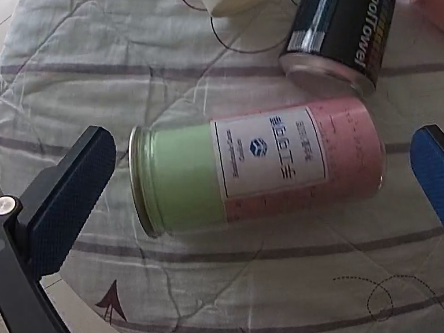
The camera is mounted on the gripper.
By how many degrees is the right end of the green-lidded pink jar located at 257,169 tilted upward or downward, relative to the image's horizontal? Up by 11 degrees.
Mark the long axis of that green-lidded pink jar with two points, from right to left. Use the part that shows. 381,139 and 131,187
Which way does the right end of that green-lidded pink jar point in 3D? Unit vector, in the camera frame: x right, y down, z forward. (0.98, -0.18, -0.02)
